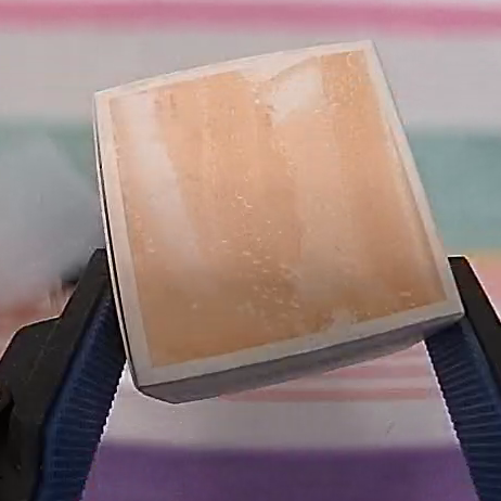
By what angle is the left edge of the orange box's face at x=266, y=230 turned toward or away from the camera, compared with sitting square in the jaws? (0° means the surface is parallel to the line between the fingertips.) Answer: 0 degrees
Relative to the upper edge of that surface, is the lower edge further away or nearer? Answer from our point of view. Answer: Nearer
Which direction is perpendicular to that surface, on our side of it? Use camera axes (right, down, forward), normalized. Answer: (-0.02, -0.22, -0.98)
